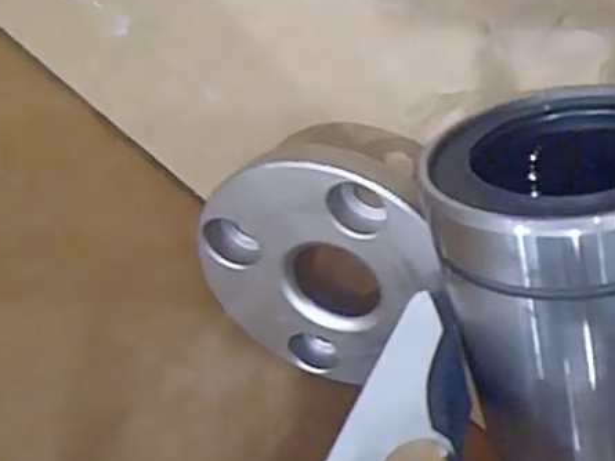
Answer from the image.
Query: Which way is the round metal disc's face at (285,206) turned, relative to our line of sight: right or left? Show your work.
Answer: Normal (right, down, forward): (-0.45, 0.50, -0.74)
Result: Left
